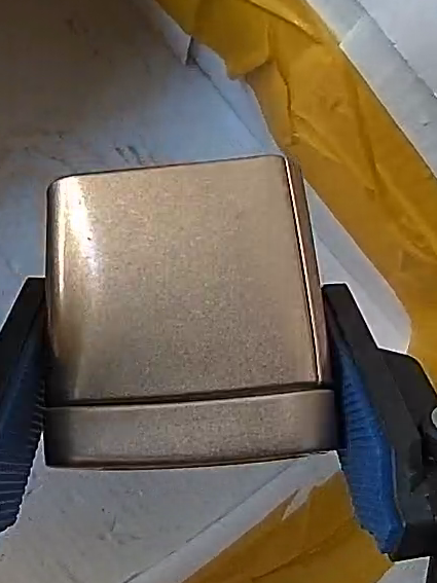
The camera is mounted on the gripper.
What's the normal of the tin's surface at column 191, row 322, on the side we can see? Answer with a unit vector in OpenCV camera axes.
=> x=-0.06, y=-0.22, z=-0.97
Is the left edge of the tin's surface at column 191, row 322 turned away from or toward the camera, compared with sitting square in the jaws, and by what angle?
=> Away by 6 degrees
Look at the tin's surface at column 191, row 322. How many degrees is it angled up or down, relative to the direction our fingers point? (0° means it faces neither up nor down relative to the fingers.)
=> Up by 42 degrees
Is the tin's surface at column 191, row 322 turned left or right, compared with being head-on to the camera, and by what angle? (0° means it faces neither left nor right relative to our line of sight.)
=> Left by 6 degrees
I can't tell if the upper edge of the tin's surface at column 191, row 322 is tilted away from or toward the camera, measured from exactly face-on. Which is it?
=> Away
